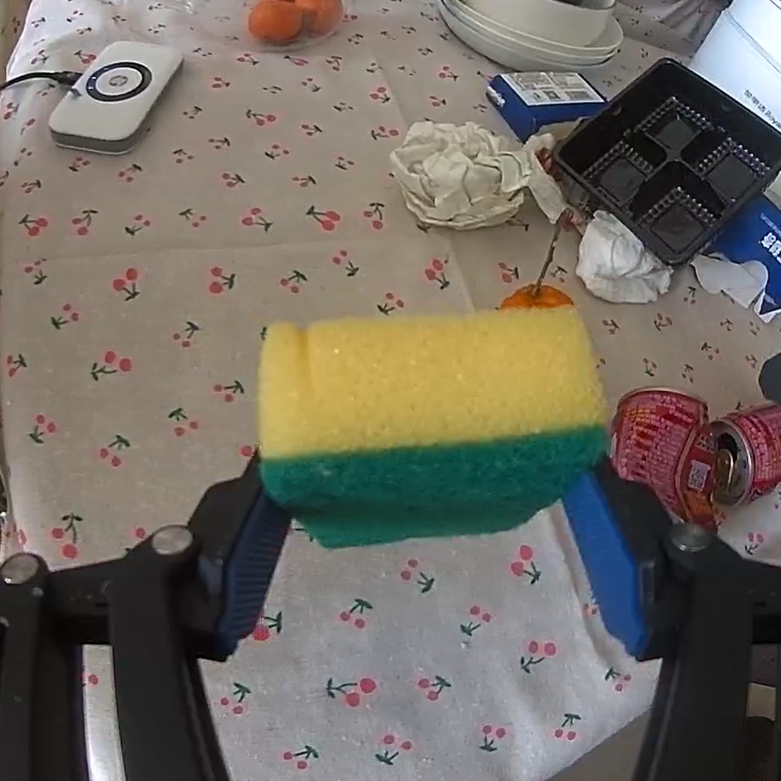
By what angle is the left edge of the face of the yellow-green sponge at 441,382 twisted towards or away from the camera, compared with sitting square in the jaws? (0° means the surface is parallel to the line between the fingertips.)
Towards the camera by 5 degrees.
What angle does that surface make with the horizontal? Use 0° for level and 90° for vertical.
13 degrees.
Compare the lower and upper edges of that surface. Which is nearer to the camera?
The lower edge.
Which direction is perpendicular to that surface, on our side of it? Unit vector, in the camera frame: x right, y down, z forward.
x=0.03, y=-0.35, z=-0.94
